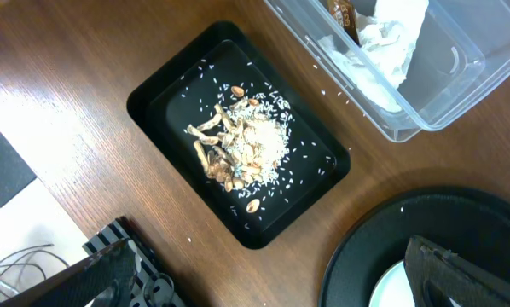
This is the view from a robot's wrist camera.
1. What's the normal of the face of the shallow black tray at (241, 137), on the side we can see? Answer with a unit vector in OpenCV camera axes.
[-0.05, -0.02, -1.00]
